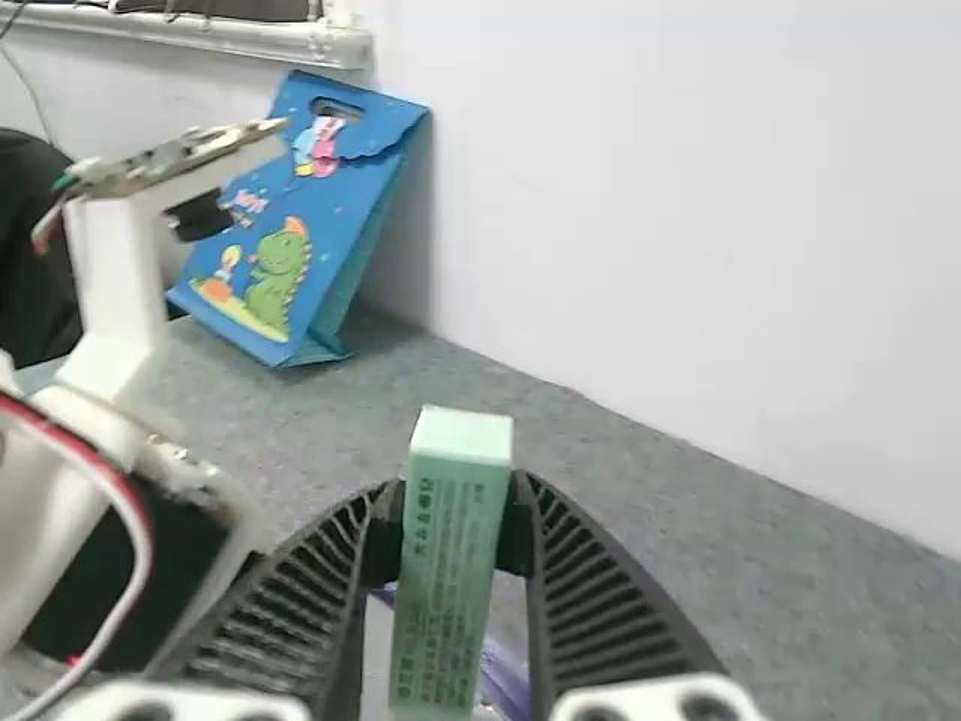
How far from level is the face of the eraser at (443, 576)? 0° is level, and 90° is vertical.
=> 87 degrees
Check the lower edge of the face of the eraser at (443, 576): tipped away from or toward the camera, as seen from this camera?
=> Away
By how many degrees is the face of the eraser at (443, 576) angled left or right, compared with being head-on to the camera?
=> 0 degrees
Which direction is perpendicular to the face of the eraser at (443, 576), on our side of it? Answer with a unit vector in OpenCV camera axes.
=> [0.04, 0.44, -0.90]
